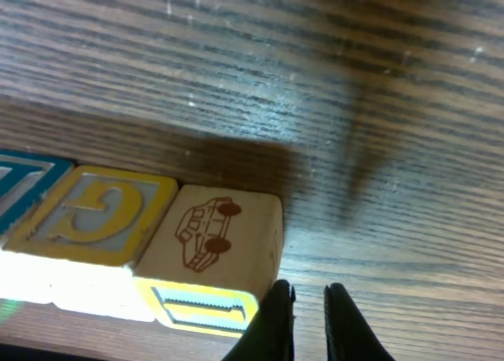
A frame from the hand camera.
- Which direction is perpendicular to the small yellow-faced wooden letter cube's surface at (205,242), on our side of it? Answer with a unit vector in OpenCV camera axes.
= (-0.10, -0.64, -0.76)
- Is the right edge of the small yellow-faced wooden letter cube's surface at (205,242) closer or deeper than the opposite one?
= Closer
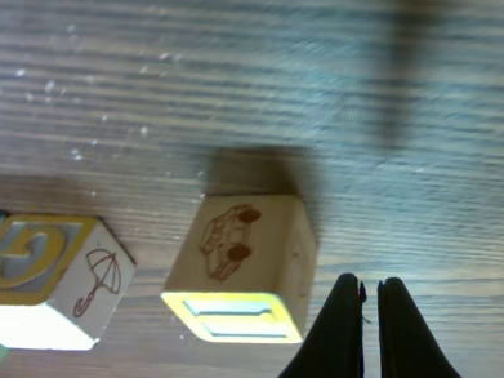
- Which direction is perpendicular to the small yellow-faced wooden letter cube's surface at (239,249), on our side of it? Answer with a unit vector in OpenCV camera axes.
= (-0.29, -0.60, -0.74)
